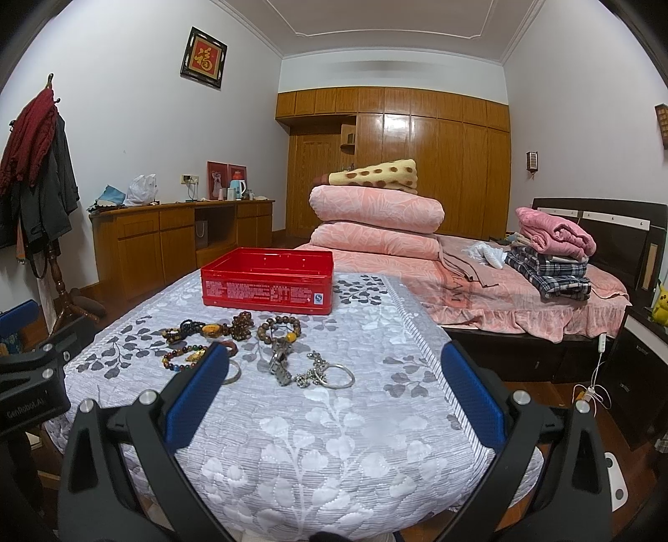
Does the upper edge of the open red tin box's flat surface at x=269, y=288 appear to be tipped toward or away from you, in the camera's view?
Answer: toward
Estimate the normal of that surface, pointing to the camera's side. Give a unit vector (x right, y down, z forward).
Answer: (0.01, 0.25, -0.97)
